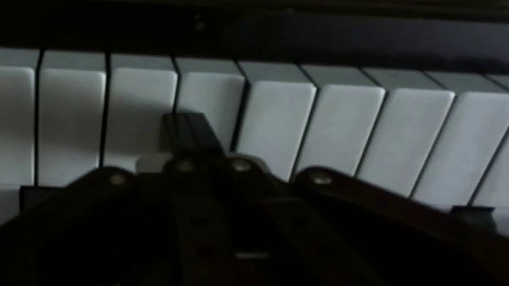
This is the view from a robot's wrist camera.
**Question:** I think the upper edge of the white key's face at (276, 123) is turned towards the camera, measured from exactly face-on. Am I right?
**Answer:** Yes.

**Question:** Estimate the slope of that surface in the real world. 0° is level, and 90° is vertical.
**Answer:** 0 deg.

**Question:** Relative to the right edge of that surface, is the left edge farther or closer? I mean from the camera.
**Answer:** Closer.

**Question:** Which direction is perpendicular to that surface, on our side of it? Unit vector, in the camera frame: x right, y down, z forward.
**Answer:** x=0.28, y=0.52, z=-0.80

